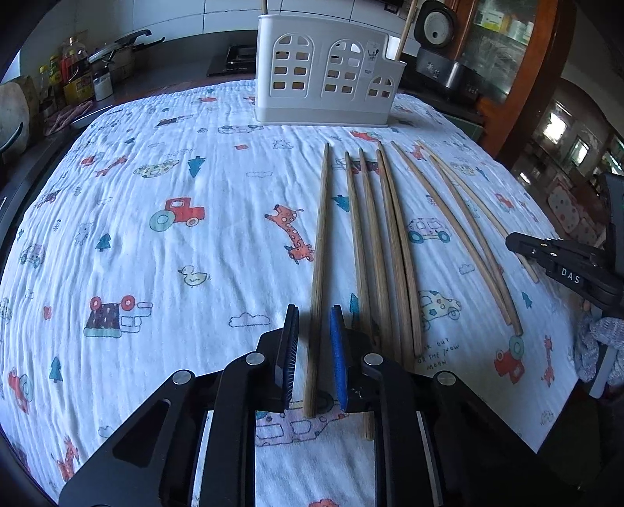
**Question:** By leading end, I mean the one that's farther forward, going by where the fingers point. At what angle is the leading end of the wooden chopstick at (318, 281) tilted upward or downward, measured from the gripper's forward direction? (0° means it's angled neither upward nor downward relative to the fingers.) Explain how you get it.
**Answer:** Ends: upper (327, 142); lower (308, 417)
Axis, lower to upper (right, down, forward): x=0.07, y=-0.82, z=0.57
Fingers: x=0.00, y=-0.27, z=0.96
Result: 39° upward.

